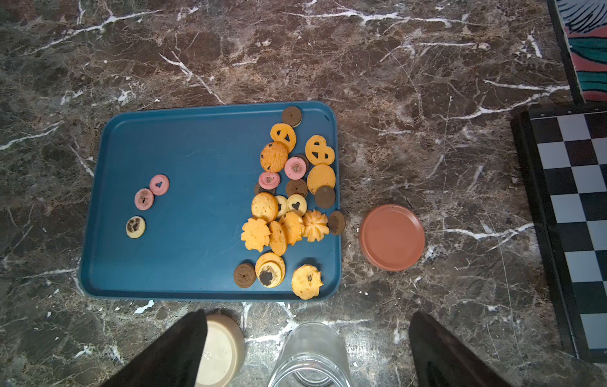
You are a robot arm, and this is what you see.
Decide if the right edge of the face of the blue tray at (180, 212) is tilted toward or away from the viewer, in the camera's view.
toward the viewer

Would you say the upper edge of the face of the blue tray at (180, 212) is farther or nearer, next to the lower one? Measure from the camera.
farther

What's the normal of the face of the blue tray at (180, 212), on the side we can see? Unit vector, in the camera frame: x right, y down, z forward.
(-0.09, -0.21, -0.97)

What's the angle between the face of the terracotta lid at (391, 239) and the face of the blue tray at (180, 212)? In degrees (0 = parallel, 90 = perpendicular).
1°

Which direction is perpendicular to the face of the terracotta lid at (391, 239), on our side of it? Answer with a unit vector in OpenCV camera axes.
(-0.11, -0.20, -0.97)

